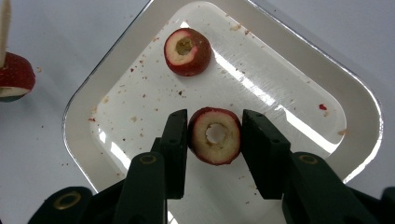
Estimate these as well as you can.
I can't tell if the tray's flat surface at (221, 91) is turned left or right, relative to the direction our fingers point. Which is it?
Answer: left
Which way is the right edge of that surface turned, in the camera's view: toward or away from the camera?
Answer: toward
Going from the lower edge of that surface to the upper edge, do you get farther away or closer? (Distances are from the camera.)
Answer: farther away
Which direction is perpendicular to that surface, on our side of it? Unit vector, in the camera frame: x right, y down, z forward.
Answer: (-0.28, -0.09, -0.96)
